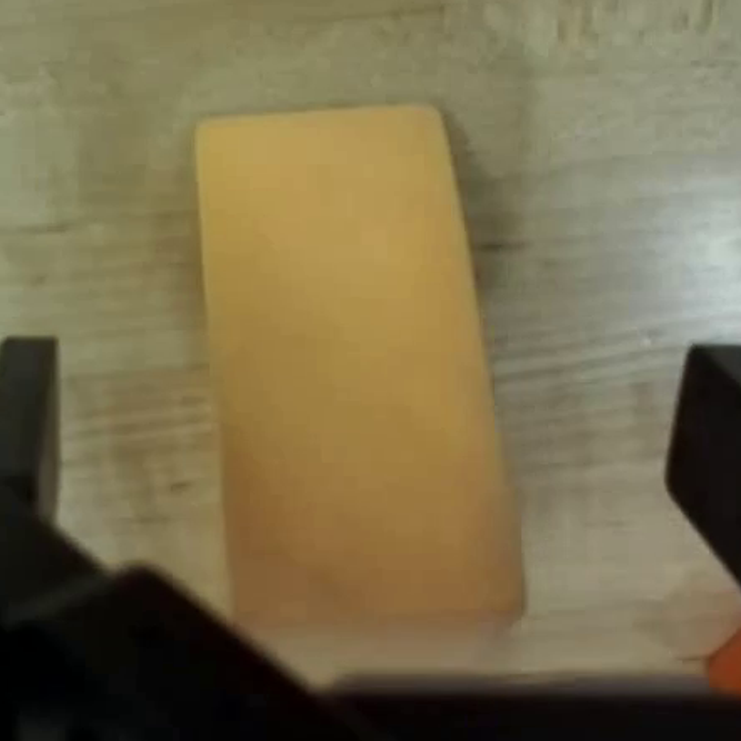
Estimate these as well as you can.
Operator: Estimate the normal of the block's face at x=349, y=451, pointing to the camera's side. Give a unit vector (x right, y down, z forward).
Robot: x=0.08, y=-0.40, z=-0.91
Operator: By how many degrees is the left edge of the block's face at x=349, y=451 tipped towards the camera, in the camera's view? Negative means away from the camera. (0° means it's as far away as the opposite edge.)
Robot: 4
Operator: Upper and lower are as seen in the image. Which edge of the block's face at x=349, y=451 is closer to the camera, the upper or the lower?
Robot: The lower edge
